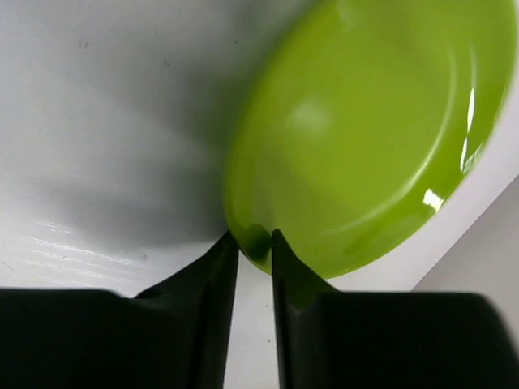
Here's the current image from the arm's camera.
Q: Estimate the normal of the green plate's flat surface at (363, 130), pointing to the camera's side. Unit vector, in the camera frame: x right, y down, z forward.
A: (0.40, 0.54, -0.74)
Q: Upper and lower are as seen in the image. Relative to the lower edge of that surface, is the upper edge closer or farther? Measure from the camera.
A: closer
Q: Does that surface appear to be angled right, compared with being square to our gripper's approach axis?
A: yep
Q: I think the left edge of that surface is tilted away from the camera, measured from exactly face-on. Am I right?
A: nope
